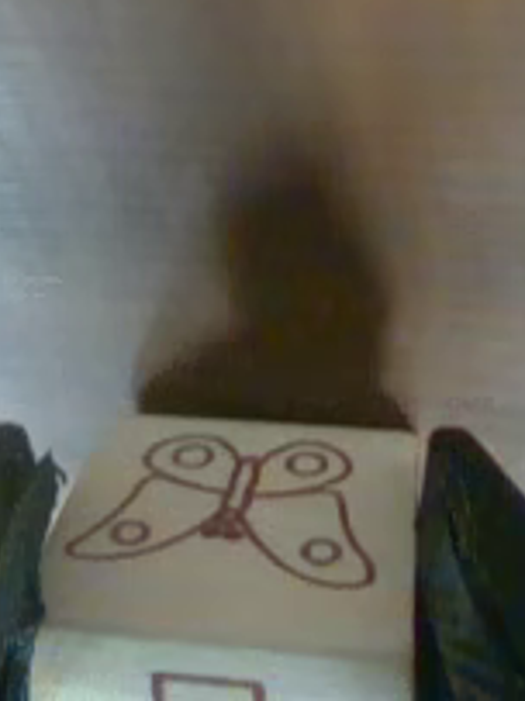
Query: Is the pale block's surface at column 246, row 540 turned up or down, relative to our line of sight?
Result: Up
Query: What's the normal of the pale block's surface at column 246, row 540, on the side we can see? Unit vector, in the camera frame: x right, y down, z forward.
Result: (-0.01, -0.86, -0.51)
